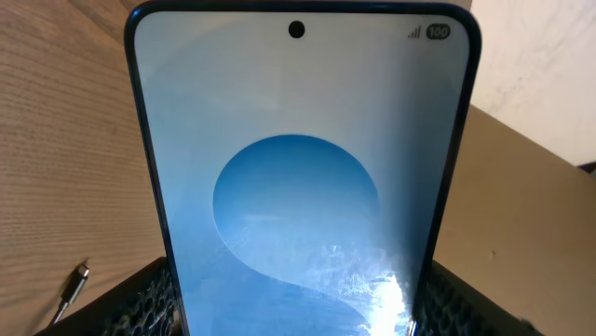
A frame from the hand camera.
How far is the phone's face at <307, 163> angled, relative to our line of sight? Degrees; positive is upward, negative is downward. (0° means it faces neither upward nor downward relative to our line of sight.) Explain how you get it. Normal (right, down, forward): [-0.06, 0.36, -0.93]
Result: -21
